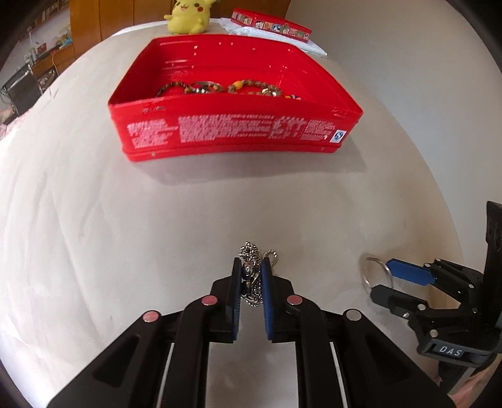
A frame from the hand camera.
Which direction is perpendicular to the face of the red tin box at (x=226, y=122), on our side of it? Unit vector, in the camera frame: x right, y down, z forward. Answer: (0.22, 0.87, -0.44)
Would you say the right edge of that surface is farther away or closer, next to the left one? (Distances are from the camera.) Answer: farther away
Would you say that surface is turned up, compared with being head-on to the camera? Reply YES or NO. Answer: NO
